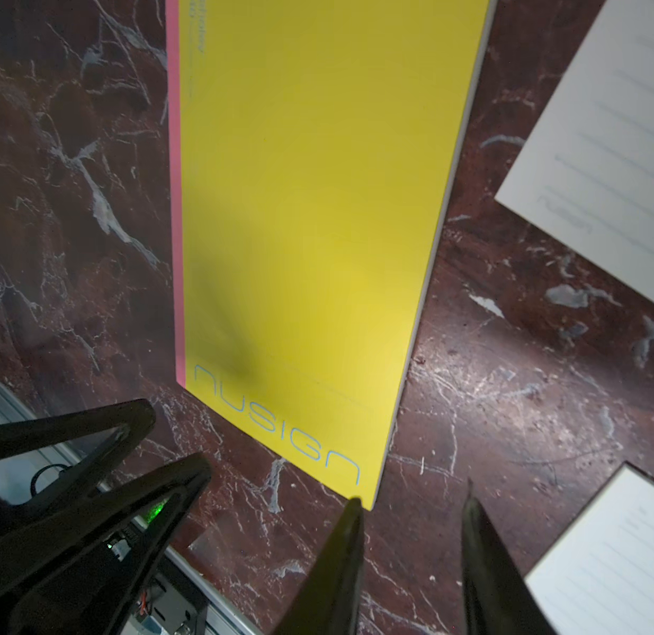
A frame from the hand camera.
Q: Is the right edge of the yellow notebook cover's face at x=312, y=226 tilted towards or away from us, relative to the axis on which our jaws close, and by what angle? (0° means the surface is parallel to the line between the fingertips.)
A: 25° towards
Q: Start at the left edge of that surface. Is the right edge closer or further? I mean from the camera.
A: closer
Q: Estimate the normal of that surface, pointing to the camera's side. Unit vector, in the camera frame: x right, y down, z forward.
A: x=-0.62, y=0.26, z=-0.74
